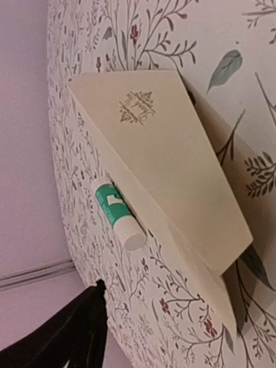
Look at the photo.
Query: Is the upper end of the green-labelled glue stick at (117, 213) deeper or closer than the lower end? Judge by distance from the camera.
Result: deeper
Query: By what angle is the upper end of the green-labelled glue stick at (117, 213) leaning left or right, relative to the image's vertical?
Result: 30° left
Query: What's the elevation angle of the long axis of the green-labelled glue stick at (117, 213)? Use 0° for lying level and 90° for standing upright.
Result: 0°
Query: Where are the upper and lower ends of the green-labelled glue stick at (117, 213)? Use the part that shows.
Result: (98, 177) and (139, 248)
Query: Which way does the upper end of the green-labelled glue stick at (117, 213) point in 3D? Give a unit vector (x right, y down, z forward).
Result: x=-0.43, y=-0.61, z=0.67
